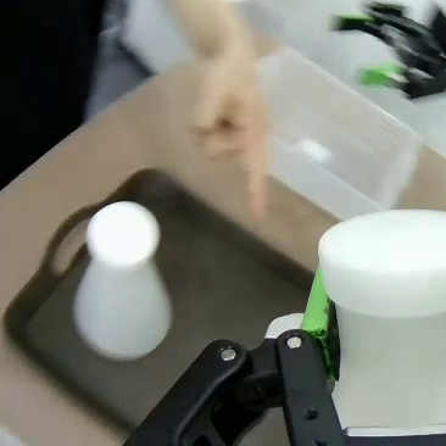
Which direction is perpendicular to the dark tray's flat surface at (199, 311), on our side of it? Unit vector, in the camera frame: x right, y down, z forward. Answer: x=0.24, y=-0.54, z=-0.81
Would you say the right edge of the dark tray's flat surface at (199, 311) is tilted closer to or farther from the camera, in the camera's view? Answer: farther from the camera
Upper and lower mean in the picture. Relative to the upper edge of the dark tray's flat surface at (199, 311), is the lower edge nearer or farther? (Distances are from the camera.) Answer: nearer
